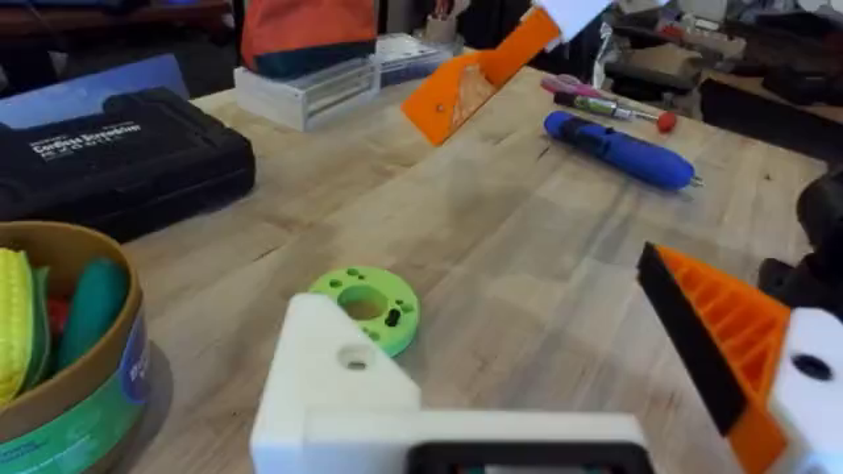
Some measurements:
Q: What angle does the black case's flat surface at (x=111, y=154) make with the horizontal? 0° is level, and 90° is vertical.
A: 1 deg
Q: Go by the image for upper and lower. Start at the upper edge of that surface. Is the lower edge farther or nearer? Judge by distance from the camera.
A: Nearer
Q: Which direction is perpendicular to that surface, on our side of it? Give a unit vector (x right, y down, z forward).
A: x=0.15, y=-0.79, z=-0.60
